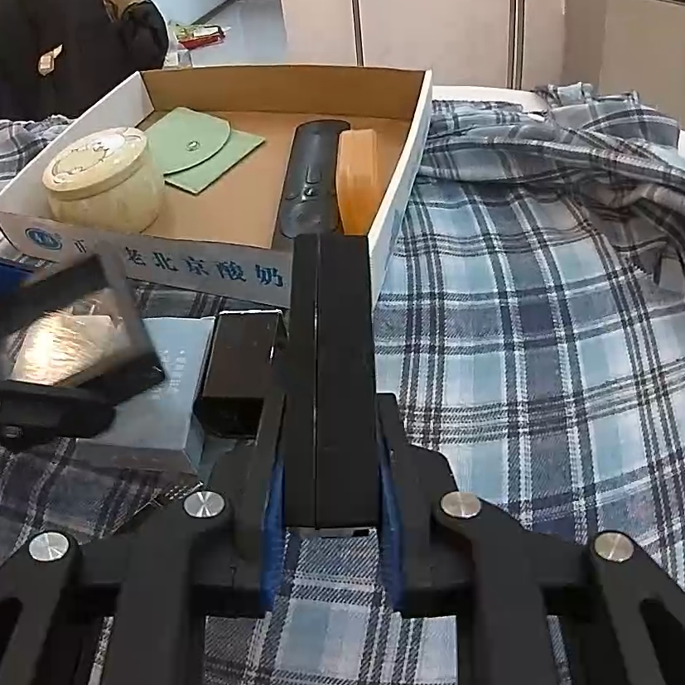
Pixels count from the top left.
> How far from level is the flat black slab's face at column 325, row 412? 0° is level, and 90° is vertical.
12 deg.
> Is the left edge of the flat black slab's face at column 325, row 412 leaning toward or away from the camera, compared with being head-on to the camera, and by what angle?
Toward by 3 deg.
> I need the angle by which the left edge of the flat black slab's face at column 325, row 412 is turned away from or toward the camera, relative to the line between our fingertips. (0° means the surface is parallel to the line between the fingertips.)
Toward by 3 deg.
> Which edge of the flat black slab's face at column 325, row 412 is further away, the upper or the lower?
Upper.
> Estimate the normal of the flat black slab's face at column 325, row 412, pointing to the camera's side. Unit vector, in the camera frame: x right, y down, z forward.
[0.08, -0.52, -0.85]
